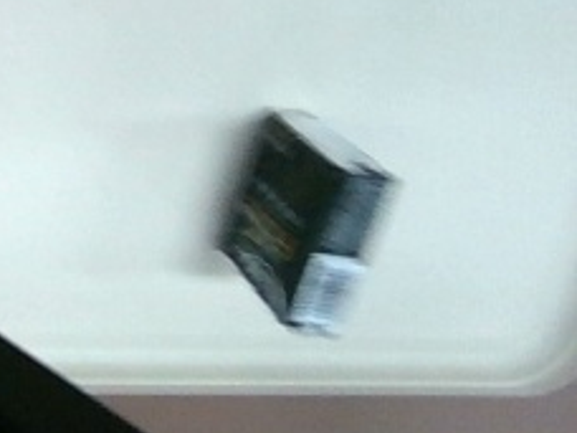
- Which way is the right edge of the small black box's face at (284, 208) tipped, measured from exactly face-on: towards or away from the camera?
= Towards the camera.
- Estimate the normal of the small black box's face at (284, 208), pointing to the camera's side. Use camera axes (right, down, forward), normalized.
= x=-0.78, y=-0.11, z=-0.61
